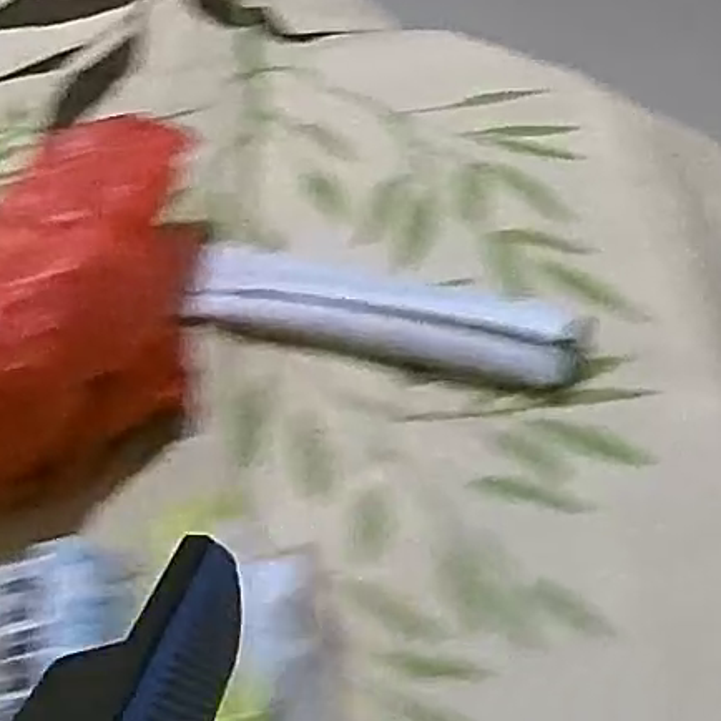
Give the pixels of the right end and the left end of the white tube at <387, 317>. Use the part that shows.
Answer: <585, 360> and <190, 273>
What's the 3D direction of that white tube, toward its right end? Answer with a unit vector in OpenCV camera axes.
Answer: x=0.87, y=0.21, z=-0.45
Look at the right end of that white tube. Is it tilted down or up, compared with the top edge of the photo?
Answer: Down.
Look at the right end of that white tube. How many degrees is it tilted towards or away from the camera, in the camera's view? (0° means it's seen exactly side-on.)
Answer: Towards the camera by 27°.
